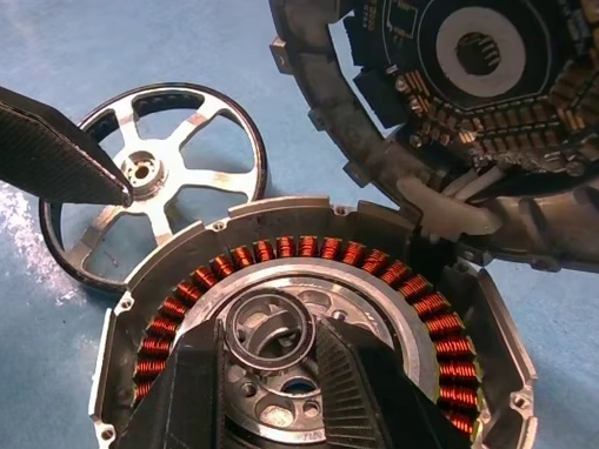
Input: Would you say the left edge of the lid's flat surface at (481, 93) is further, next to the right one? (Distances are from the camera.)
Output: yes
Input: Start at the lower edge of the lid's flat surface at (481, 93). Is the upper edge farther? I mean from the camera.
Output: no
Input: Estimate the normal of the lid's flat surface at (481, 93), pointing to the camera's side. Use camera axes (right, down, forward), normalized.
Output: x=-0.70, y=0.63, z=-0.33
